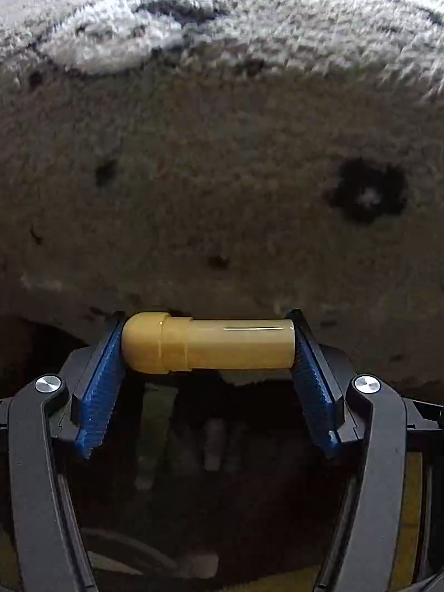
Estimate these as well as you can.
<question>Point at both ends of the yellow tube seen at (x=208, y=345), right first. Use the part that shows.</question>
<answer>(x=294, y=346) and (x=121, y=339)</answer>
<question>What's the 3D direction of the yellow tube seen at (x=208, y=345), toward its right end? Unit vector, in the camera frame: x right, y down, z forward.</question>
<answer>[1.00, 0.04, 0.02]</answer>
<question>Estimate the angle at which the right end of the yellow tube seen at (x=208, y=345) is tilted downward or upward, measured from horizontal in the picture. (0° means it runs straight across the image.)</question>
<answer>3° downward</answer>
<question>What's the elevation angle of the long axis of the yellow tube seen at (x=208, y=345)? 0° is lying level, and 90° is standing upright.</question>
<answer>4°</answer>
